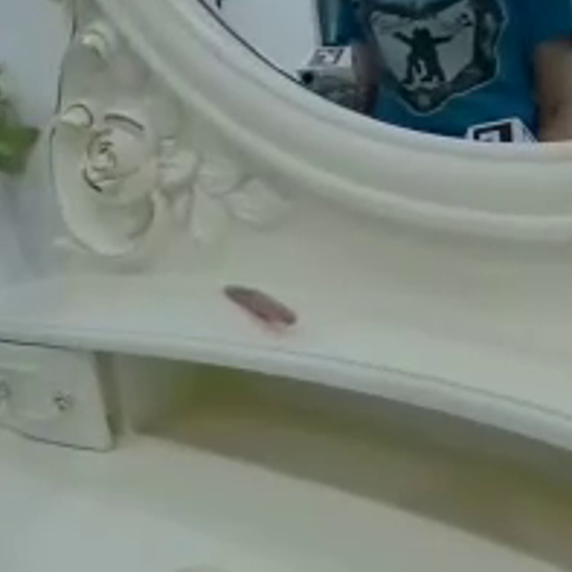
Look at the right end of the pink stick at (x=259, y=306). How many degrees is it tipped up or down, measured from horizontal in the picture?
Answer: down by 31 degrees
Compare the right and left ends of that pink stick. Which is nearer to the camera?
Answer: right
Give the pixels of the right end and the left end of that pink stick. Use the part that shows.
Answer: (x=292, y=326) and (x=226, y=286)
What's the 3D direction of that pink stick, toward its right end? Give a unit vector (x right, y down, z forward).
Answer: [0.43, 0.19, -0.88]
